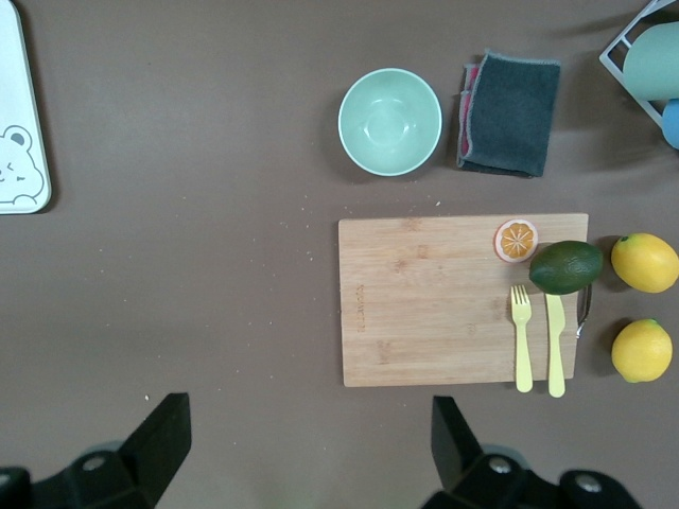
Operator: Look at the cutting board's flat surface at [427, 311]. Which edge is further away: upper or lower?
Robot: Lower.
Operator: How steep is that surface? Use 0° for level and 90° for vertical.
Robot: 1°.
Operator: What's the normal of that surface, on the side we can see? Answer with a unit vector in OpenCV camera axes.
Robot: x=-0.01, y=0.20, z=-0.98
